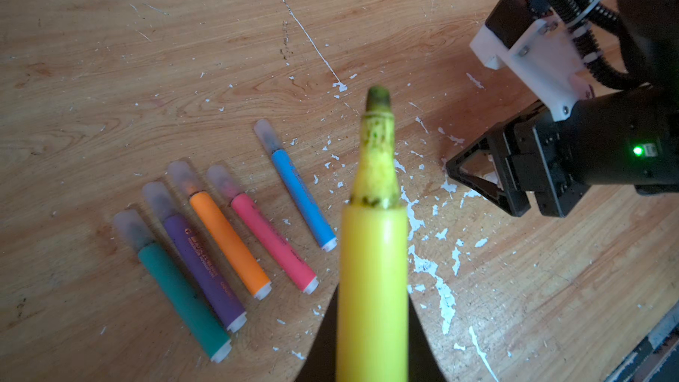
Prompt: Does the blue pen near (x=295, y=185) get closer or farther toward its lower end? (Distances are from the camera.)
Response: closer

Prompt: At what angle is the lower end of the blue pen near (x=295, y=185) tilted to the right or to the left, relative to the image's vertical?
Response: 30 deg right

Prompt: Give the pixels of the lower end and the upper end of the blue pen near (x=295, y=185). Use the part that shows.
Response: (x=332, y=249) and (x=258, y=121)

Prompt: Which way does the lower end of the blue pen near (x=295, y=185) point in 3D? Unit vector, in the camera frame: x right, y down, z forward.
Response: (0.55, 0.81, -0.21)

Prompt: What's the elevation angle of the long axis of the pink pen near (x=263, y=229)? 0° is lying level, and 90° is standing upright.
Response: 3 deg

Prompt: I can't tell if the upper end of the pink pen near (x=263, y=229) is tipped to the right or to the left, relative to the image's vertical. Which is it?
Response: left

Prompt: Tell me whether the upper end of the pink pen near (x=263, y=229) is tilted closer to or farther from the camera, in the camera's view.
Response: farther

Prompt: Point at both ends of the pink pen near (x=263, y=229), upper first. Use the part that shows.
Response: (x=211, y=166) and (x=313, y=290)

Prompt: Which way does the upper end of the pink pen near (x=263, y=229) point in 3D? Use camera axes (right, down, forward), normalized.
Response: (-0.70, -0.69, 0.19)

